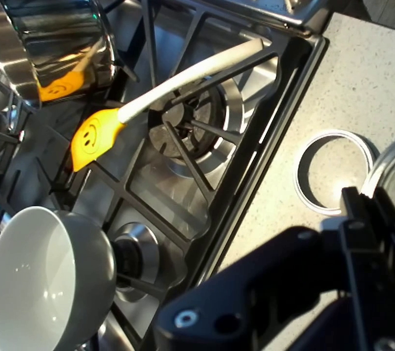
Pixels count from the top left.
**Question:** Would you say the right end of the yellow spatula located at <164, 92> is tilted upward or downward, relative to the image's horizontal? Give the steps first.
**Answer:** Ends: right <259, 36>; left <58, 153>
Result: Upward.

